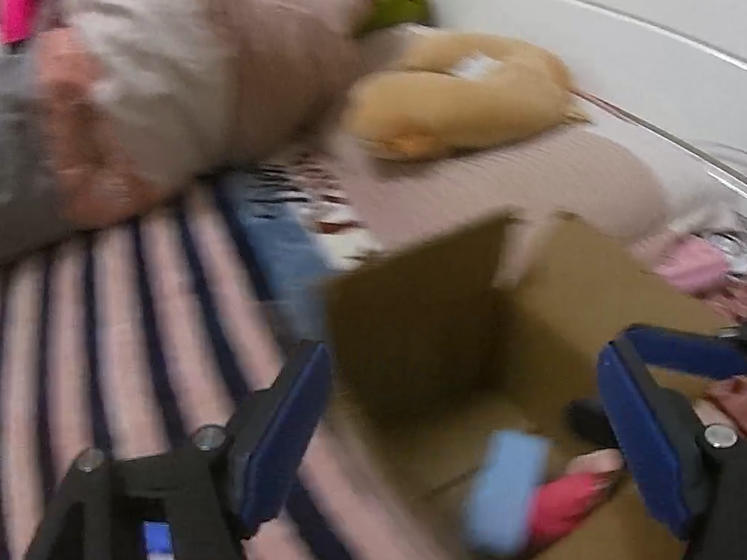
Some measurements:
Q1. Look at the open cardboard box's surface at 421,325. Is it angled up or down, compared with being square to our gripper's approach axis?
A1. Down

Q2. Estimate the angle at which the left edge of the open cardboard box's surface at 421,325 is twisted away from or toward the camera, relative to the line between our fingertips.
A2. Toward the camera by 40°

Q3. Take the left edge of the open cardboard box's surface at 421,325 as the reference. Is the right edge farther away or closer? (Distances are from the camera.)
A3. Farther away

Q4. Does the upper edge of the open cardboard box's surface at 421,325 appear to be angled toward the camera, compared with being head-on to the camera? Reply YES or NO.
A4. YES

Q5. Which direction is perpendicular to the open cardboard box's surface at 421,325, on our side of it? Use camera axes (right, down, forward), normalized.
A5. x=0.52, y=0.57, z=-0.64

